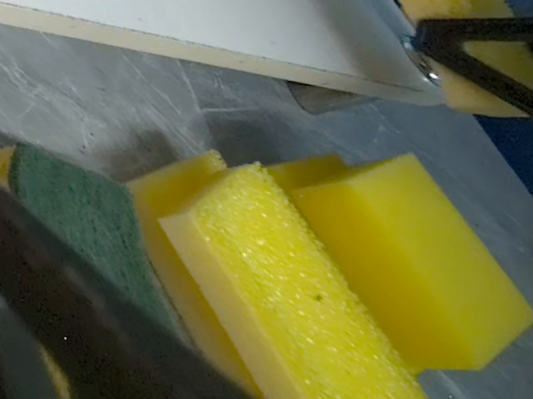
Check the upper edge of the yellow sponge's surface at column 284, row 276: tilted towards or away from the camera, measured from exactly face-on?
Away

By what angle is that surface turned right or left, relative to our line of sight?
Right by 58°

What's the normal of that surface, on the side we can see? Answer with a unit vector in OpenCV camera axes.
[0.82, -0.29, -0.49]

